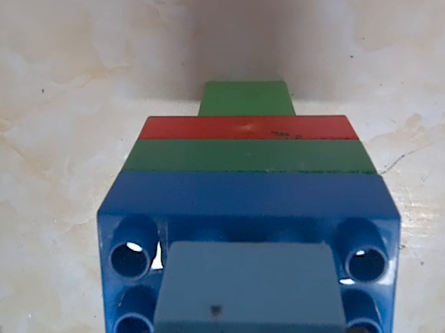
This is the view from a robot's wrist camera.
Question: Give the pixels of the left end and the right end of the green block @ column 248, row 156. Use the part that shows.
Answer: column 123, row 156 and column 374, row 156

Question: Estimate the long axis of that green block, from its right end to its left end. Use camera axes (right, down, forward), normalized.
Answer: x=-1.00, y=0.00, z=0.06

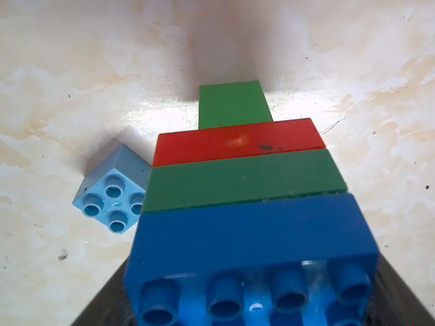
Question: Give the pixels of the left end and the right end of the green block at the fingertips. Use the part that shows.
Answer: column 142, row 192 and column 343, row 169

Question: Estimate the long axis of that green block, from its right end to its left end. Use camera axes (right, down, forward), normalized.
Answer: x=-1.00, y=0.09, z=0.00

